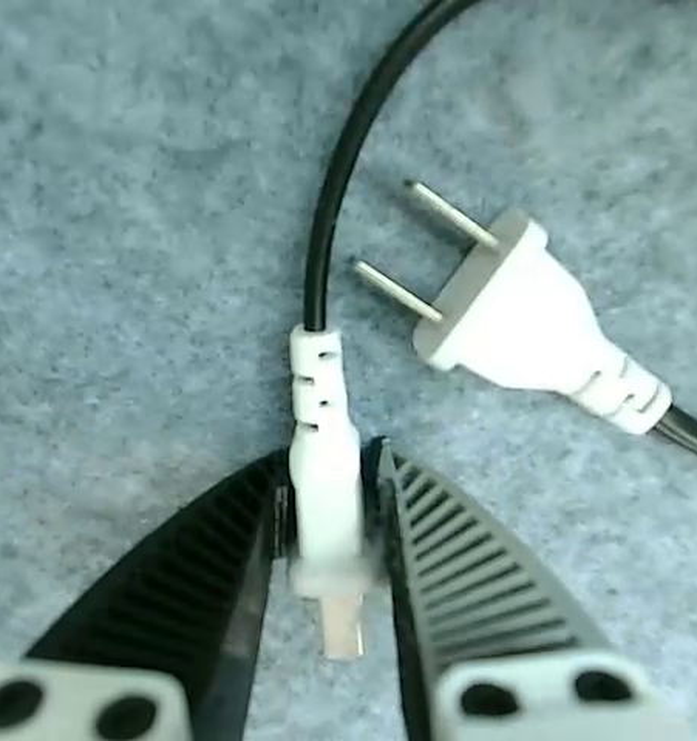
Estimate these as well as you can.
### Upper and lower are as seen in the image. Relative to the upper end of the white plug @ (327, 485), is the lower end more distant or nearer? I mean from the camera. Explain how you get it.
Ends: lower (340, 659); upper (314, 326)
Axis, upper to lower (right, down, forward): (0.07, 0.98, 0.18)
Result: more distant

